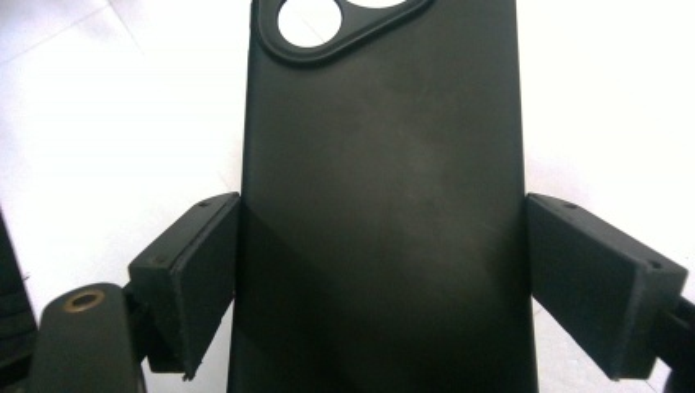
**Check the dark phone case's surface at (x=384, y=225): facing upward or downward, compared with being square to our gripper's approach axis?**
up

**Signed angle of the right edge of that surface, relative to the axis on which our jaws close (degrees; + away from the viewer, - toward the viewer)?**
-1

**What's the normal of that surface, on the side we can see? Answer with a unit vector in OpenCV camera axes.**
[-0.01, -0.09, -1.00]

